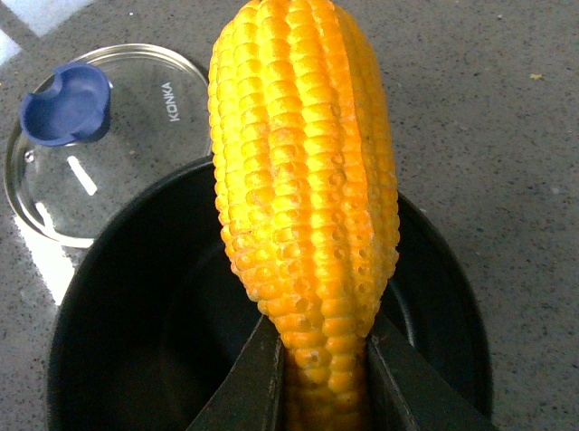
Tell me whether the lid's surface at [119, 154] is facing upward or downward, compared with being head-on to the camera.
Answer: Up
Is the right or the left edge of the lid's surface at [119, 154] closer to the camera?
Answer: Right
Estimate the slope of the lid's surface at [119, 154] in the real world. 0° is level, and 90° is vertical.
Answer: 2 deg
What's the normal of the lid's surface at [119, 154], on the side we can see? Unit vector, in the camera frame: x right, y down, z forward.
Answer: (-0.09, -0.30, -0.95)
